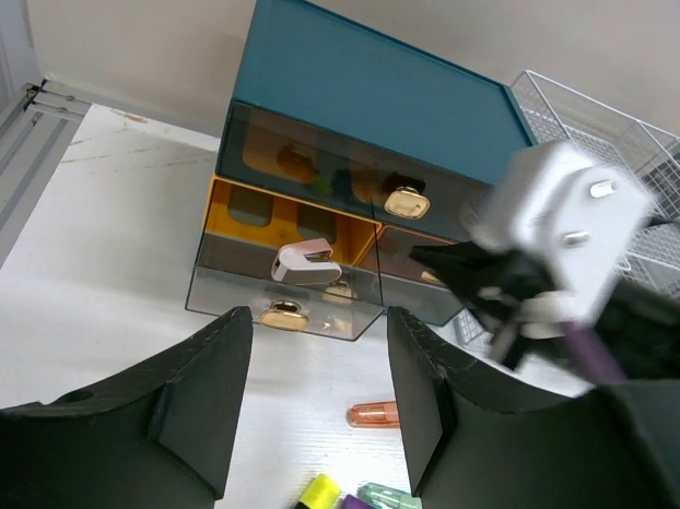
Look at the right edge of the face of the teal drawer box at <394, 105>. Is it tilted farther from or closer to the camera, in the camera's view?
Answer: Farther from the camera.
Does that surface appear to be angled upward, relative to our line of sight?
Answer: Yes.
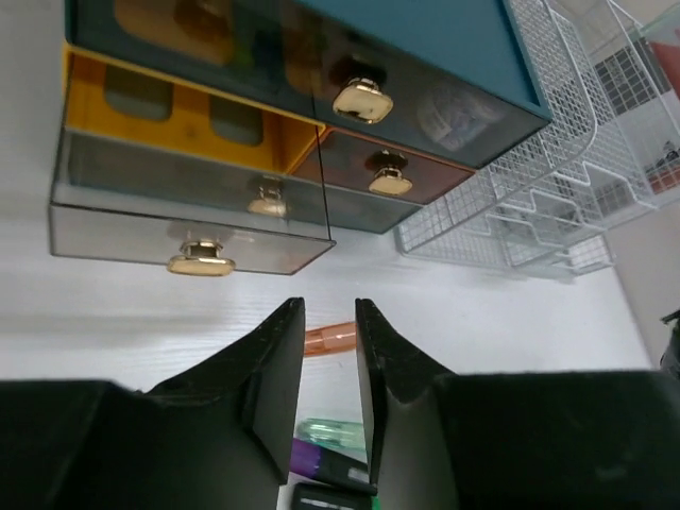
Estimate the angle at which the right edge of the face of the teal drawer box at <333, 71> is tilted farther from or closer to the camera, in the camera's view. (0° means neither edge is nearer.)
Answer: 7° farther from the camera.
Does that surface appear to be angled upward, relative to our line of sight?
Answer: No.
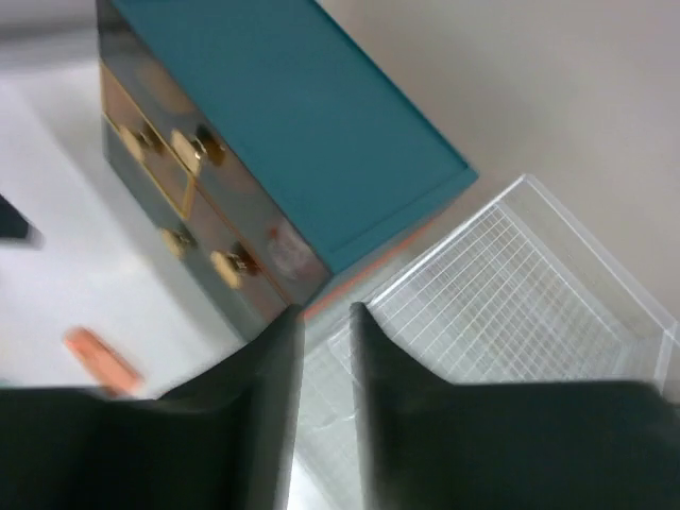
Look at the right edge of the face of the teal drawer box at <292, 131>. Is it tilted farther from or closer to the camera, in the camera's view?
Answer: Farther from the camera.
